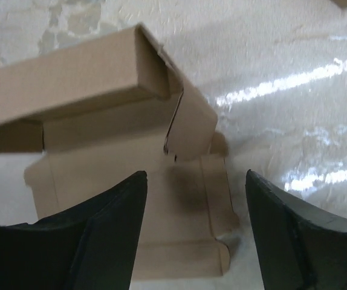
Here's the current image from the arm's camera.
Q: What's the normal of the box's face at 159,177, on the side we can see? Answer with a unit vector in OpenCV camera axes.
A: [-0.28, 0.06, -0.96]
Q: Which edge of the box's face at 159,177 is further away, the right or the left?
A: left
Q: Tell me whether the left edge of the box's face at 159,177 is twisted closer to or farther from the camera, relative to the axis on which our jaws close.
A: farther
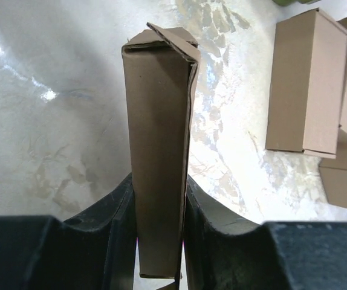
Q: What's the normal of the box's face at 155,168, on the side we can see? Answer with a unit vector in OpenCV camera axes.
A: [-0.06, 0.42, -0.91]
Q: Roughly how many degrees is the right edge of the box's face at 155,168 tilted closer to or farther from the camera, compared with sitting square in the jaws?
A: closer by 6 deg
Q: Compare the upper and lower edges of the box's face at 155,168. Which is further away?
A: lower
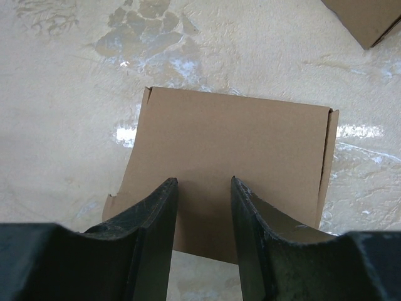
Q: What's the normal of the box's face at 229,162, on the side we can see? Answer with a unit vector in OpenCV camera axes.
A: [-0.16, -0.19, -0.97]
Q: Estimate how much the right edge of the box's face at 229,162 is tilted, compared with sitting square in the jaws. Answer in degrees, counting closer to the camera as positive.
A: 8
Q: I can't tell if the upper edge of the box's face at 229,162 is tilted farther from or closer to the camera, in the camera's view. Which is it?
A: farther
